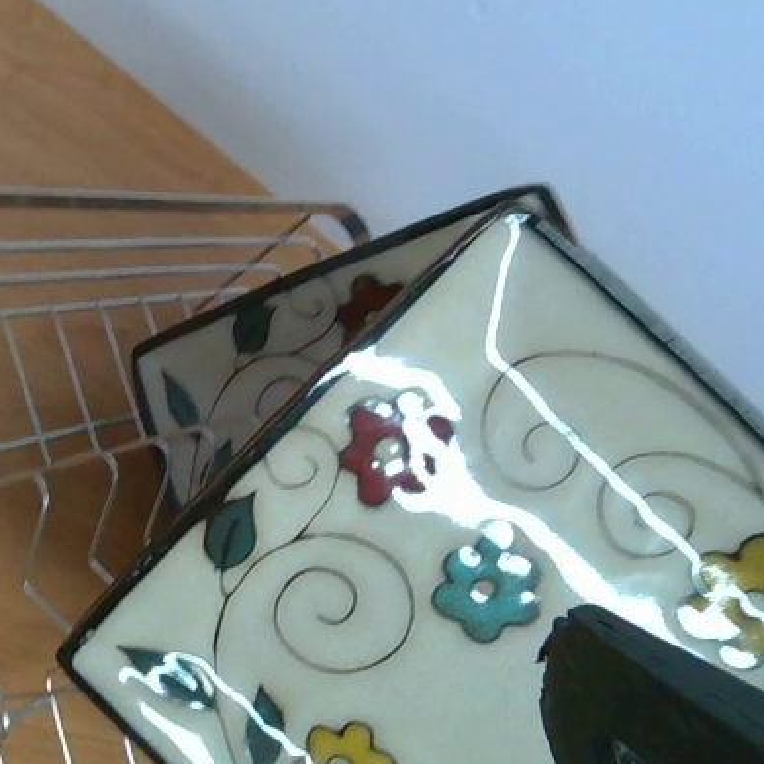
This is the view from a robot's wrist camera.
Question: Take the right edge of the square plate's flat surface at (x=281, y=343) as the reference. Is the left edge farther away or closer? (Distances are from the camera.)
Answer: farther away

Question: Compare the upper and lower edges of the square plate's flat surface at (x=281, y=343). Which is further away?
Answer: the lower edge

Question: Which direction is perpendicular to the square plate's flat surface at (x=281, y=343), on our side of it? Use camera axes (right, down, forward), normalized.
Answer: x=-0.19, y=0.19, z=-0.96

